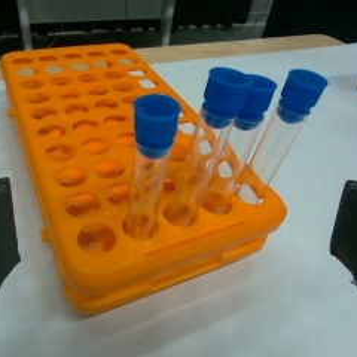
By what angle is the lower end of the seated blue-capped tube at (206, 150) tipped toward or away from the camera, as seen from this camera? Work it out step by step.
Ends: lower (179, 225); upper (234, 70)
Axis, upper to lower (right, down, forward): [-0.20, 0.67, 0.72]
Result: Away by 43°.
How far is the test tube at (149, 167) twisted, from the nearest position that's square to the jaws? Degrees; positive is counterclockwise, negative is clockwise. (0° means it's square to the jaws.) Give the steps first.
Ends: lower (138, 238); upper (161, 94)
Axis, upper to lower (right, down, forward): [-0.18, 0.66, 0.73]
Fingers: [-0.10, -0.30, 0.95]
Result: -6
